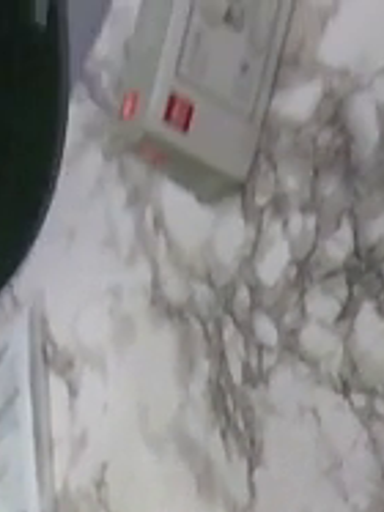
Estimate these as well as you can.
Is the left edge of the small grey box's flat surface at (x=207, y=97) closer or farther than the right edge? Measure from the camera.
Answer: closer
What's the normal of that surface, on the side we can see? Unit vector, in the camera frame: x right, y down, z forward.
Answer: [0.52, -0.04, -0.85]
